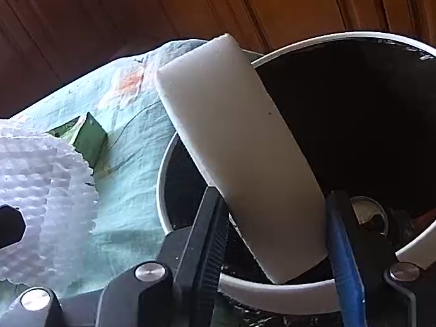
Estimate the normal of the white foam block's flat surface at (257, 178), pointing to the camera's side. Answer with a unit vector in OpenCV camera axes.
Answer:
[-0.12, 0.14, -0.98]
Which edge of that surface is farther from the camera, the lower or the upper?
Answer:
Lower
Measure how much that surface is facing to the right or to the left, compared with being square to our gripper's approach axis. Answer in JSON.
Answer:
{"direction": "right", "degrees": 1}
